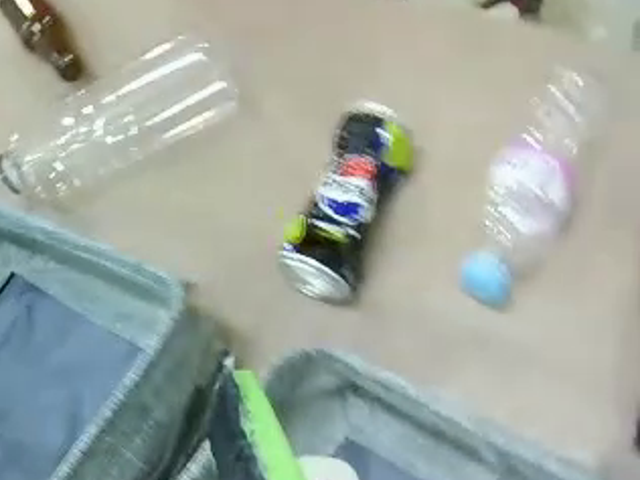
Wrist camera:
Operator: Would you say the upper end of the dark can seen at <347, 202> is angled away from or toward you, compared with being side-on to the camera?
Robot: Away.
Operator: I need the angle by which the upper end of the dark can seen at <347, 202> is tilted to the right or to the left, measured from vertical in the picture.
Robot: Right by 24°.
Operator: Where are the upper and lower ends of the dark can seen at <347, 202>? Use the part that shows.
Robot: <387, 109> and <303, 293>
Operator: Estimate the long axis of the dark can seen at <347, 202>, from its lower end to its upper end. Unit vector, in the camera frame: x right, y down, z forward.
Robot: x=0.41, y=-0.83, z=0.37
